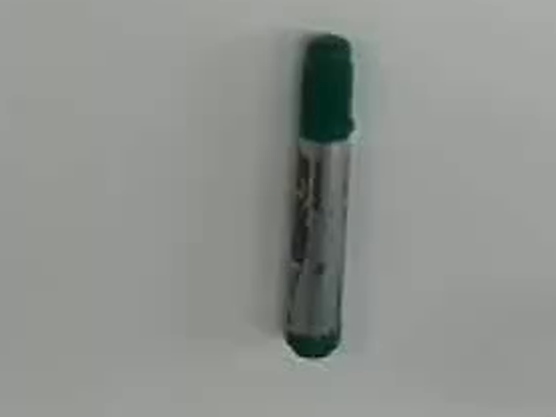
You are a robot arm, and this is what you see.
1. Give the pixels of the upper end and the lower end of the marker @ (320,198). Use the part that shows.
(331,35) and (308,358)
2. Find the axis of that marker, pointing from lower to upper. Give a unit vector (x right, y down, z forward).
x=0.04, y=-0.92, z=-0.39
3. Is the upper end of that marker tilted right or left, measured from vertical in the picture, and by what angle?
4° right
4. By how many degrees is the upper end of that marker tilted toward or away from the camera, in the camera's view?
23° toward
